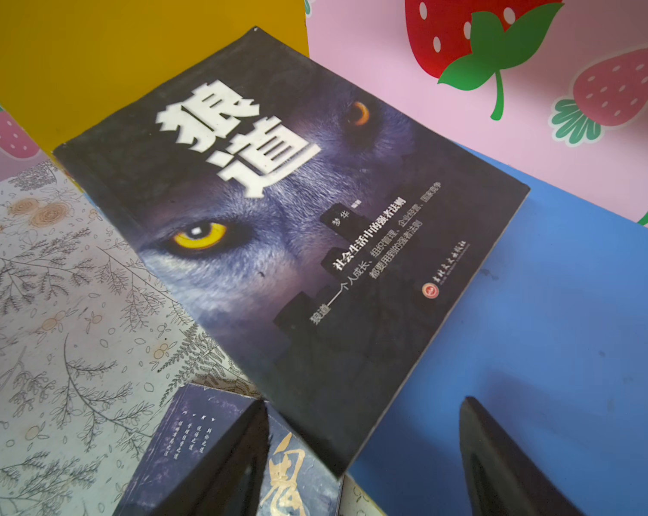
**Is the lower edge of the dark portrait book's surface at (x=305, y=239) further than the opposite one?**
No.

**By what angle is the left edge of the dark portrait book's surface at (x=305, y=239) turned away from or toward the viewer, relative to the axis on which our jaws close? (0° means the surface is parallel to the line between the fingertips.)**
0 degrees.

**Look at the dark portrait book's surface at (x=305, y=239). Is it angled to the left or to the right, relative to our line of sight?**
To the left.

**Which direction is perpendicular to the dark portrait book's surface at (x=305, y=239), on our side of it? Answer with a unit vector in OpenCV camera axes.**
(-0.11, -0.54, -0.84)

